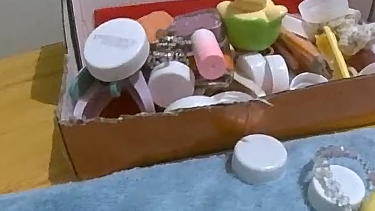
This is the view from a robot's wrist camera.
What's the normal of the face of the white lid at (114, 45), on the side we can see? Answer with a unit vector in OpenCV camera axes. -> x=-0.07, y=-0.45, z=-0.89
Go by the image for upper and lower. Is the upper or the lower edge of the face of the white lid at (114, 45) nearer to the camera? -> Lower.
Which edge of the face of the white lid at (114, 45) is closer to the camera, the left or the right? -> Right.
